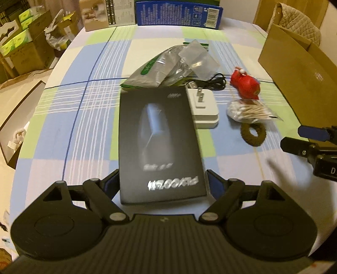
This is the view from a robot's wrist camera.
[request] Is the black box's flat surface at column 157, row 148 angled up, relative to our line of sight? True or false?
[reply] True.
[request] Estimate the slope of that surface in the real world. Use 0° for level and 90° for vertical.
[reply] 3 degrees.
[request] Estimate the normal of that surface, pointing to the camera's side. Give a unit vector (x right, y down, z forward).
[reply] (0.04, -0.42, -0.91)
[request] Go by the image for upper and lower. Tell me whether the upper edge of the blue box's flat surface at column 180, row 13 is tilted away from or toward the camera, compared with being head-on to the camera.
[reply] Toward the camera.
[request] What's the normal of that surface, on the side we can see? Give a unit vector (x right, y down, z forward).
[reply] (0.05, 0.87, -0.49)
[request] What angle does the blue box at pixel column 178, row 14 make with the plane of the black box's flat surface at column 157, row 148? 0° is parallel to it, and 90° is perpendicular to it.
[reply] 2 degrees.
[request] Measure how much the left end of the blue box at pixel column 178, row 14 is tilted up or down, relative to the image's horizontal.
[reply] Up by 4 degrees.
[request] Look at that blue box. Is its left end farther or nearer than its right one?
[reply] Nearer.
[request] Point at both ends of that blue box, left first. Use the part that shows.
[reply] column 135, row 13 and column 221, row 20
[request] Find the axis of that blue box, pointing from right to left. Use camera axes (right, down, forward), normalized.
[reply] (-1.00, 0.01, -0.08)
